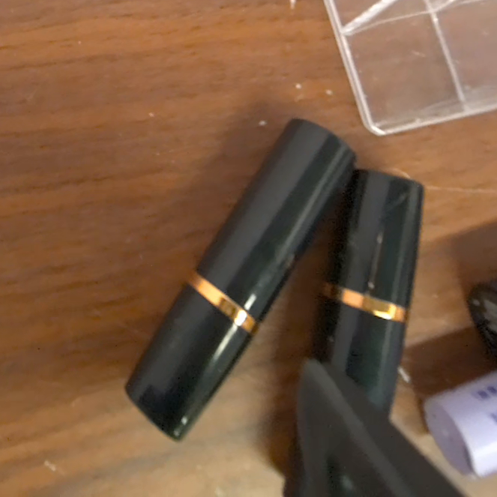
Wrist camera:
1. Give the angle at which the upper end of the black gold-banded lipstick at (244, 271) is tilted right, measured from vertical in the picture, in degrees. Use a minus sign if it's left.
32
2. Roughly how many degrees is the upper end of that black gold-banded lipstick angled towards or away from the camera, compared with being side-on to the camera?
4° away.
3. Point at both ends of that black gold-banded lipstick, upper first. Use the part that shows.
(331, 133) and (150, 420)
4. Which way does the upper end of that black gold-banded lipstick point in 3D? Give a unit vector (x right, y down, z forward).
x=0.57, y=-0.81, z=0.11
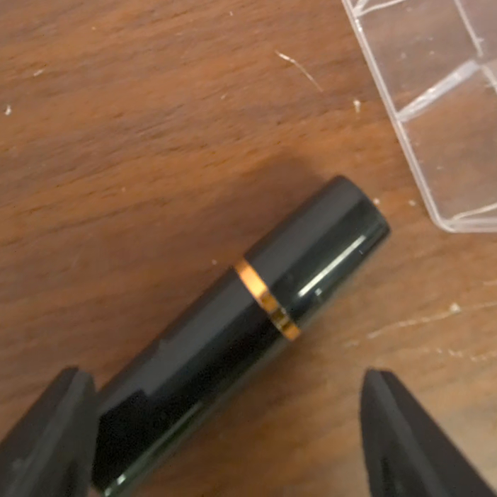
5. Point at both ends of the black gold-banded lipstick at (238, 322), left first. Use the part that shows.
(87, 471) and (366, 196)
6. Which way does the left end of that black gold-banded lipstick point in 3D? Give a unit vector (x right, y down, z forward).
x=-0.76, y=0.65, z=-0.09
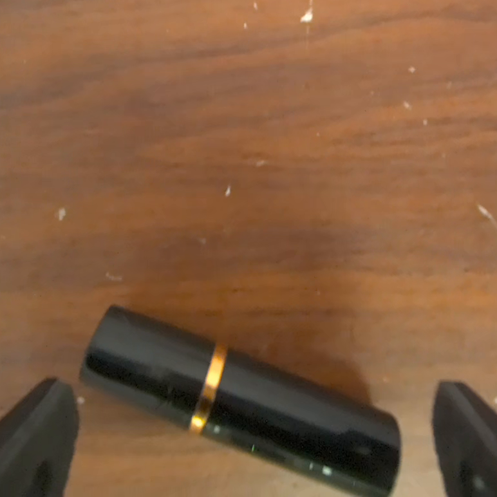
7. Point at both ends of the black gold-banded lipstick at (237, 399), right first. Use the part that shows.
(398, 468) and (92, 336)
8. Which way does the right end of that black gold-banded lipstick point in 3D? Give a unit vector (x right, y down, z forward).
x=0.93, y=0.36, z=0.07
